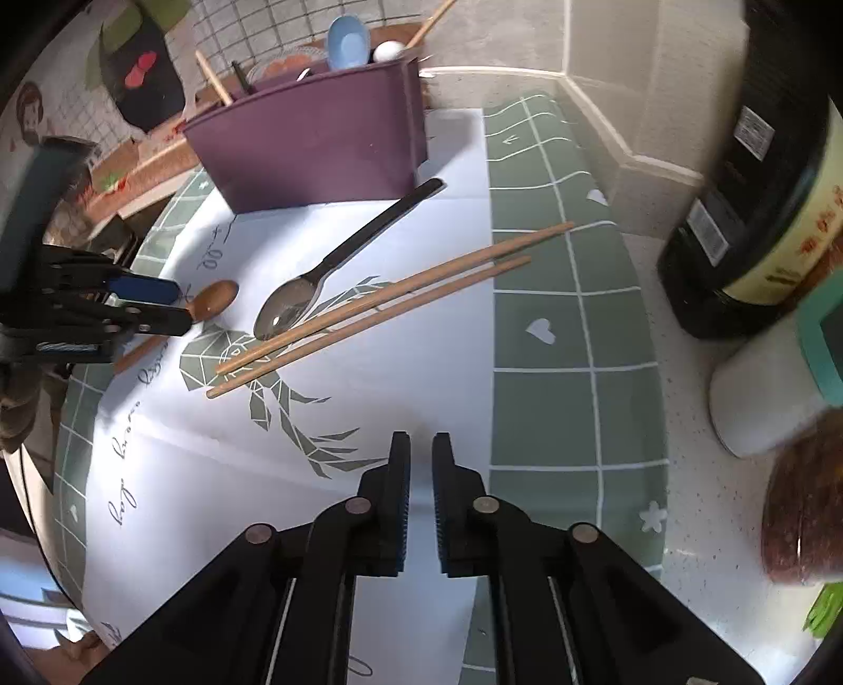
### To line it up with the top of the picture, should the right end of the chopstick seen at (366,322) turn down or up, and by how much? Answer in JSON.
{"turn": "down", "degrees": 23}

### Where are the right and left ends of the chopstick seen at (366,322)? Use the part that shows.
(530,257) and (207,397)

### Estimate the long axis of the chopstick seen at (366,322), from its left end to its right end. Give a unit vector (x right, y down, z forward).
(0.92, -0.39, 0.08)

